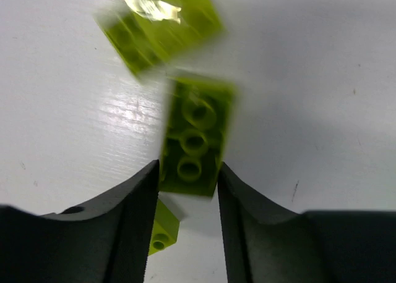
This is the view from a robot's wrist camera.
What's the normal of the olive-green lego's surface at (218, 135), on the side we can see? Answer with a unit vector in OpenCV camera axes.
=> x=0.03, y=0.35, z=-0.93
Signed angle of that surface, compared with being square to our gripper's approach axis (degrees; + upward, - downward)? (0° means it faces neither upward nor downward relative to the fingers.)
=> 31
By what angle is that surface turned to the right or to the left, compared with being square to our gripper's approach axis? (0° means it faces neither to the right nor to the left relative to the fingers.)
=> right by 3 degrees
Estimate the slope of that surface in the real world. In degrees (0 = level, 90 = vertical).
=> 7 degrees
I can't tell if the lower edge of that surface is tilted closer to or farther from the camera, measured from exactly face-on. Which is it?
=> farther
